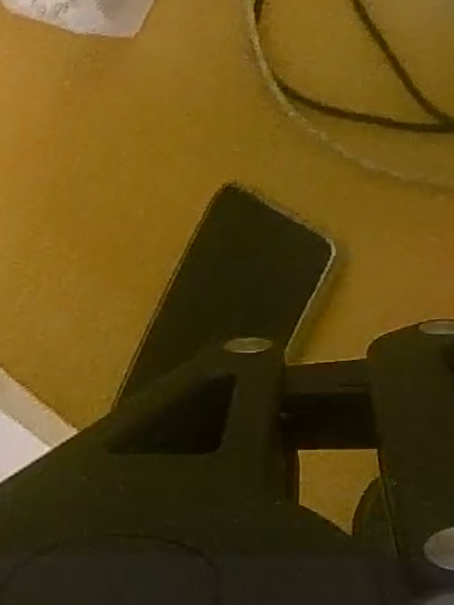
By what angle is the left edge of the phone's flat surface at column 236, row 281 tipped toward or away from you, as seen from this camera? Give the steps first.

Normal (right, down, forward): x=-0.53, y=-0.21, z=-0.82
Result: Away from me by 32°.

